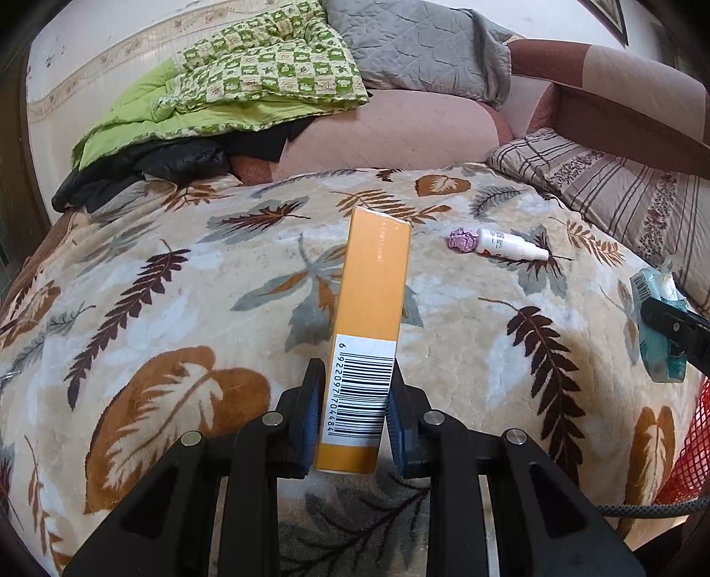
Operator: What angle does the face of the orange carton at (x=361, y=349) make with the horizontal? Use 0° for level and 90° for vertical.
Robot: 46 degrees.
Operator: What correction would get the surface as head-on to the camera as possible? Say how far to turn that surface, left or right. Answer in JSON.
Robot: {"turn": "left", "degrees": 11}
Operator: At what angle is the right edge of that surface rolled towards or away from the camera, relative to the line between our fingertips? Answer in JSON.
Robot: {"direction": "away", "degrees": 8}
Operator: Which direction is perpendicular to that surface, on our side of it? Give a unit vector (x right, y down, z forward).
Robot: x=0.16, y=-0.10, z=-0.98
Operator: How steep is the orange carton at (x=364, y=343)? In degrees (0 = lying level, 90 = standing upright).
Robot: 44 degrees.
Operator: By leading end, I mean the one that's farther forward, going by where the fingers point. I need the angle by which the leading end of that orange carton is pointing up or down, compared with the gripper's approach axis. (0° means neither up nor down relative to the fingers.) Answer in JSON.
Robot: {"direction": "up", "degrees": 69}
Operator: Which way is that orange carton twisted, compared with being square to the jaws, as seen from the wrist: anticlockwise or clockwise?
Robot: Clockwise.
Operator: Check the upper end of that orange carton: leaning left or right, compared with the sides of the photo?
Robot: Right.
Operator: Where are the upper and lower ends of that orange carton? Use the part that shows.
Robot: (x=383, y=210) and (x=341, y=474)
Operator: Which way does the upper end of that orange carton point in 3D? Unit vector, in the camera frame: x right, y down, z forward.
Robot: x=0.16, y=-0.98, z=0.12
